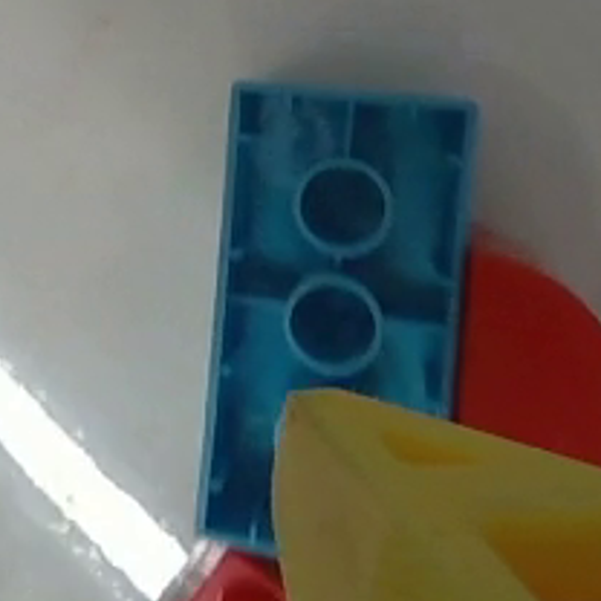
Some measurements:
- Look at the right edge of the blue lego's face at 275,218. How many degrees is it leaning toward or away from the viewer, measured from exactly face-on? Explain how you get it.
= Normal (right, down, forward): (-0.06, 0.20, -0.98)
Result: 4 deg toward
